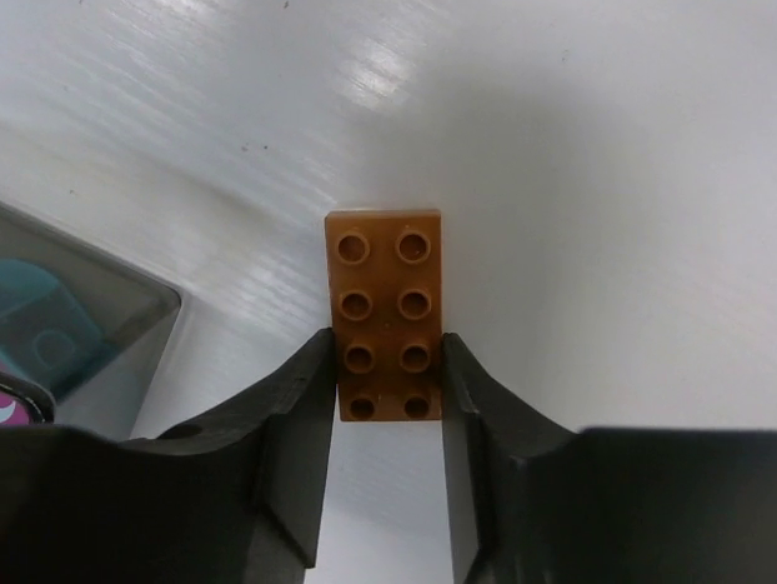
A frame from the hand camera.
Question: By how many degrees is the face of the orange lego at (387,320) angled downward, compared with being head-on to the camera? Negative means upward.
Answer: 21

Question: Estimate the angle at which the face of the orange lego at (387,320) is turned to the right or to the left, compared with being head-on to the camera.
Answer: to the left by 2 degrees

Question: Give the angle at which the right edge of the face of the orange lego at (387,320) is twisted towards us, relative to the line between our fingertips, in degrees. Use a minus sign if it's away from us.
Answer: 0

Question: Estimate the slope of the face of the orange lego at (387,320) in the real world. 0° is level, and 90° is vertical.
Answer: 2 degrees

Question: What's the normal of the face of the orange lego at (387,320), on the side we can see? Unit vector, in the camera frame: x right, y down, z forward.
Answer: x=-0.04, y=0.30, z=-0.95

